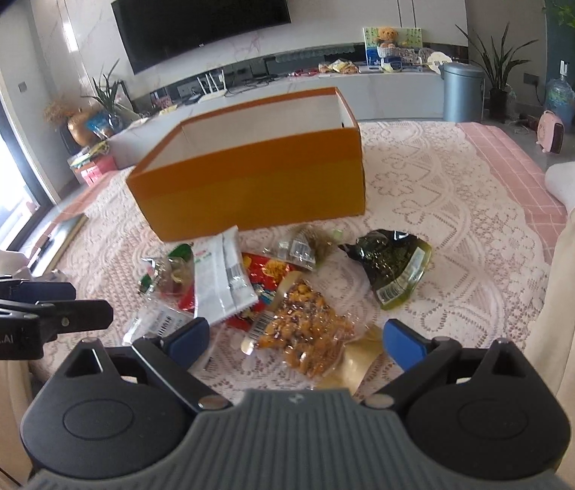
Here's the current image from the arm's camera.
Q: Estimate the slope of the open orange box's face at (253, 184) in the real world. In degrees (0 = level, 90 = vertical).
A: 90°
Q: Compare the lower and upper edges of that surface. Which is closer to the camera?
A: the upper edge
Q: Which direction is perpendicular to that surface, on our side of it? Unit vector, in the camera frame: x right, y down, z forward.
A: x=-0.05, y=0.70, z=-0.72
